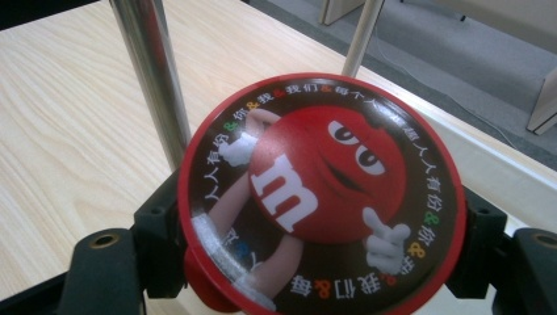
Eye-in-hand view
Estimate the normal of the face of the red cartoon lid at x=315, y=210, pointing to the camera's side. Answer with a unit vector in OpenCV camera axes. (0.08, -0.47, -0.88)
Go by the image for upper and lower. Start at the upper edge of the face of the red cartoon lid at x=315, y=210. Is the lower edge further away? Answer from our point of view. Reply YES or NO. NO
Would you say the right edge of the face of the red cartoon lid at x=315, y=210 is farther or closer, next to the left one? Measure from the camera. Farther
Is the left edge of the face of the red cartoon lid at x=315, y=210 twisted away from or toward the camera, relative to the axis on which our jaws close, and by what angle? Toward the camera by 4°
